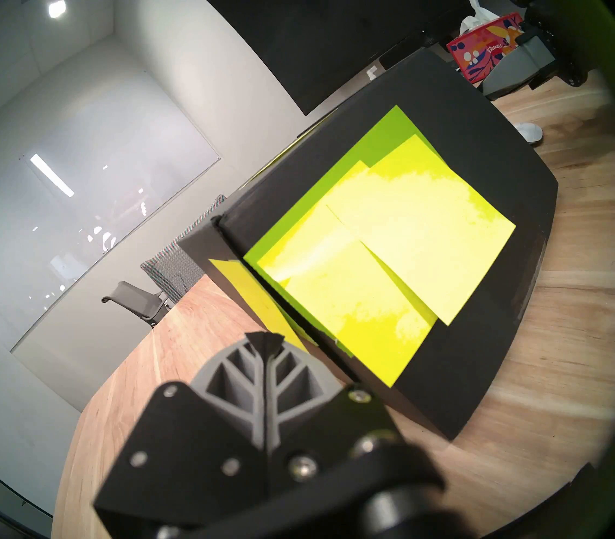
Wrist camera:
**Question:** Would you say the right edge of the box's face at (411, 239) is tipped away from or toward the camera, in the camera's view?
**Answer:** Away.

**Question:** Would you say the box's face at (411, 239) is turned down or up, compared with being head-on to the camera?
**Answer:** Up.

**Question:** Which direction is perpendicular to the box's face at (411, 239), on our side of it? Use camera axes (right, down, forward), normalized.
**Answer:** (0.25, -0.20, -0.95)

